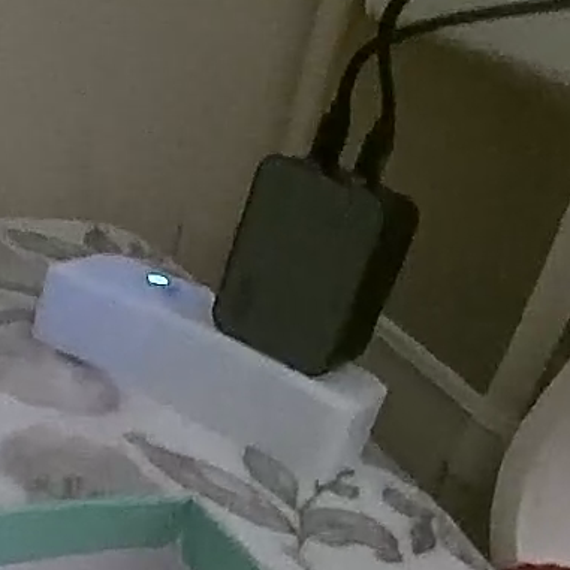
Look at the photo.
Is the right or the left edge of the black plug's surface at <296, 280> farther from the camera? Left
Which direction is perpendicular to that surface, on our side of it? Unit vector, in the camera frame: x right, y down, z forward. x=-0.36, y=0.13, z=-0.92
